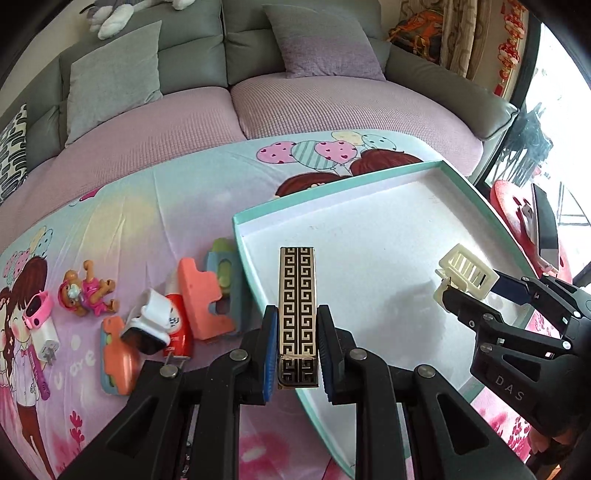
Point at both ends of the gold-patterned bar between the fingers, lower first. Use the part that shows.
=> (298, 388) and (296, 246)
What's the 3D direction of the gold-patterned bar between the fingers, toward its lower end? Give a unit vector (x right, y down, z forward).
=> [0.01, 0.81, -0.58]
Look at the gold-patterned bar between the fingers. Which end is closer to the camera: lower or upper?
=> Lower
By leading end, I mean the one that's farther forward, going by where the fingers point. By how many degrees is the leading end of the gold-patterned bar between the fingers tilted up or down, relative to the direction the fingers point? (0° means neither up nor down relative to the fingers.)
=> Up by 43 degrees
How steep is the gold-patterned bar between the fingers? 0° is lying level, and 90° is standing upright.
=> 1 degree
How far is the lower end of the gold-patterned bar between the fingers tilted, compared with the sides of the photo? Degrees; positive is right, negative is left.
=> 1
